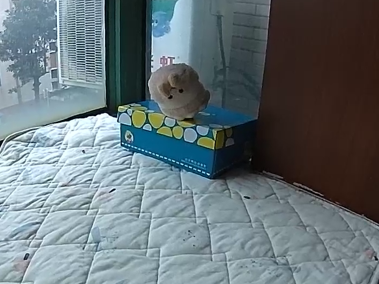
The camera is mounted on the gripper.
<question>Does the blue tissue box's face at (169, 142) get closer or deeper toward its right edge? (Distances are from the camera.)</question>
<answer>Closer.</answer>
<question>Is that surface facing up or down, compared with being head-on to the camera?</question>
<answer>Down.</answer>
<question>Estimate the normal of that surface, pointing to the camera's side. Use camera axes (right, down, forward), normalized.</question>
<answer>x=-0.59, y=0.31, z=-0.74</answer>
